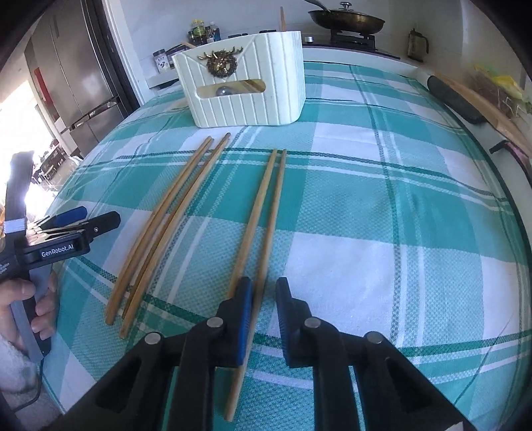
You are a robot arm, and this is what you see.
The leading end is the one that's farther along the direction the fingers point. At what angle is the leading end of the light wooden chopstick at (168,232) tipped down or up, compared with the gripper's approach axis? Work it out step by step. Ends: upper (231,134); lower (122,338)
Axis, lower to upper (right, down, forward): x=0.27, y=-0.79, z=0.55
Fingers: x=-0.02, y=-0.19, z=0.98
Result: Up by 44 degrees
